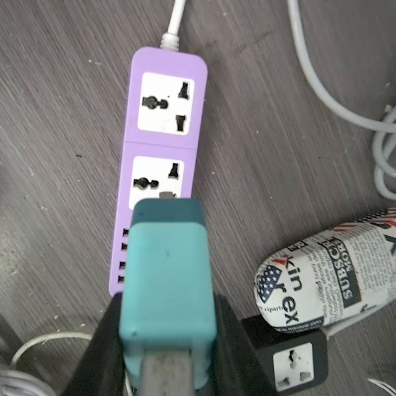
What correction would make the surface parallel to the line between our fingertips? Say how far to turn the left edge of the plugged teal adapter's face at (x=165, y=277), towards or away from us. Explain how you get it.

Normal (right, down, forward): (0.15, -0.64, -0.75)
Line between the fingertips: (1.00, 0.00, 0.08)
Result: Turn it away from us by 5°

